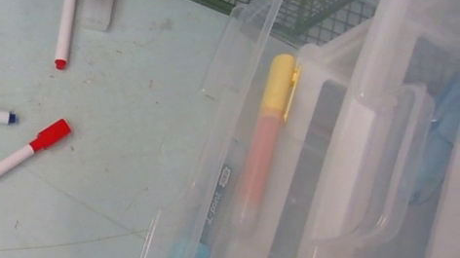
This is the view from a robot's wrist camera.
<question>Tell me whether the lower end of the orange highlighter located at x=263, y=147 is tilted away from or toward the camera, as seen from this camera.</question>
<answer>Toward</answer>
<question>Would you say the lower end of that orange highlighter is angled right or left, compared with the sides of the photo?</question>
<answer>Left</answer>
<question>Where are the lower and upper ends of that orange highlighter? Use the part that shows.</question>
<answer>x=239, y=230 and x=289, y=54</answer>
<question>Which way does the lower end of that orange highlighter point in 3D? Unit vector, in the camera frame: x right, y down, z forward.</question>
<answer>[-0.22, 0.91, -0.36]</answer>
